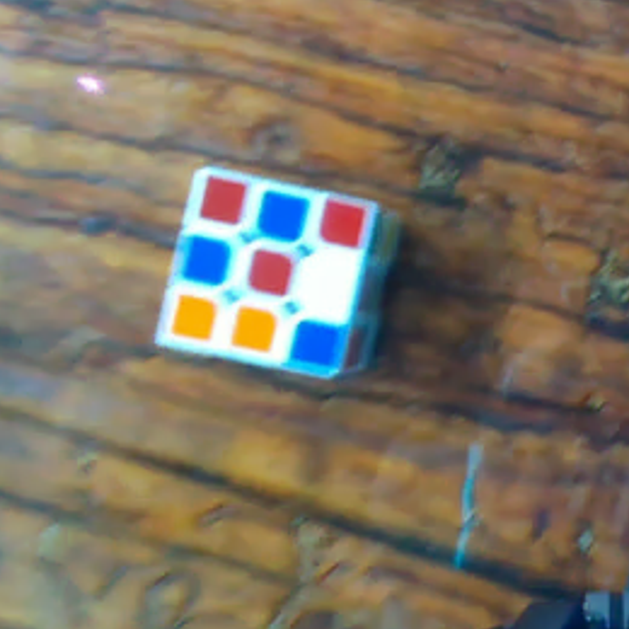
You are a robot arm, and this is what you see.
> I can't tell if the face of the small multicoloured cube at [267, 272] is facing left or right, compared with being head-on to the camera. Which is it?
left
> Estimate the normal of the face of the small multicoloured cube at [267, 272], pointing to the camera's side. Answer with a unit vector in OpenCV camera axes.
x=-0.22, y=0.00, z=-0.97
